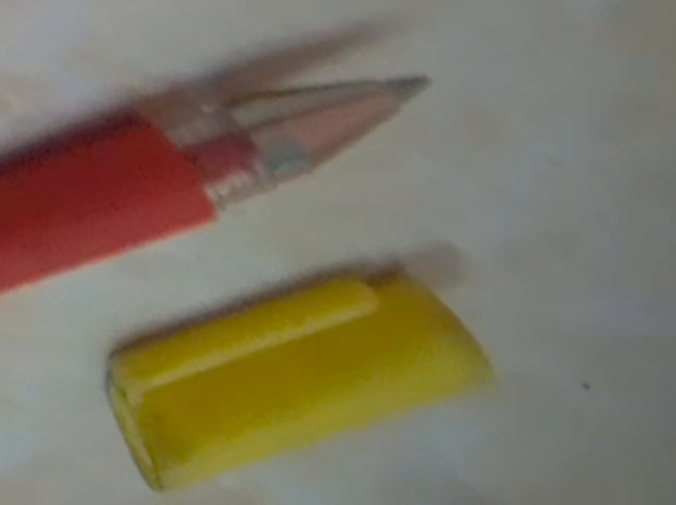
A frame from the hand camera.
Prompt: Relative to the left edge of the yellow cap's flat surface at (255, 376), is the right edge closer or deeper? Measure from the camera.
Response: deeper

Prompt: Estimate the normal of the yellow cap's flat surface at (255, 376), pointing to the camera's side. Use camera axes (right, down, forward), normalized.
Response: x=0.27, y=0.07, z=-0.96

